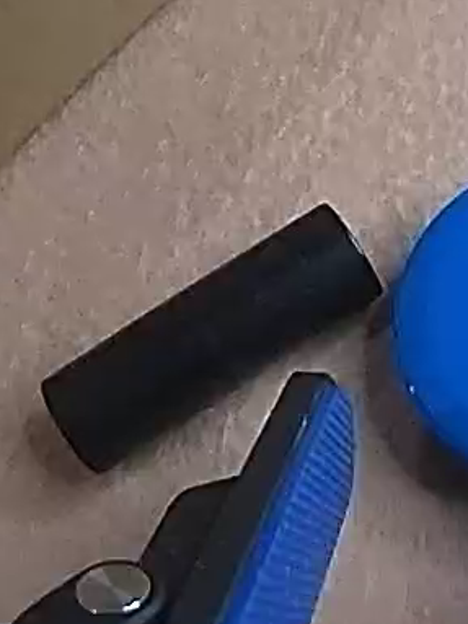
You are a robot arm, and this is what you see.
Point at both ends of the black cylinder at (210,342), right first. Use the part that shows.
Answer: (359,244) and (63,440)
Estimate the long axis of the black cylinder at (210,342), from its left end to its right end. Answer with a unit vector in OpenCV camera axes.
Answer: [0.84, -0.55, -0.03]
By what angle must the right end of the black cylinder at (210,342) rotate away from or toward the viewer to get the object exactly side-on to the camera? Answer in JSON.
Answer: {"turn": "away", "degrees": 4}
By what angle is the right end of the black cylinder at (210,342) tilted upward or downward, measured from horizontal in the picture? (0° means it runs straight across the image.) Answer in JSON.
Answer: {"direction": "up", "degrees": 33}
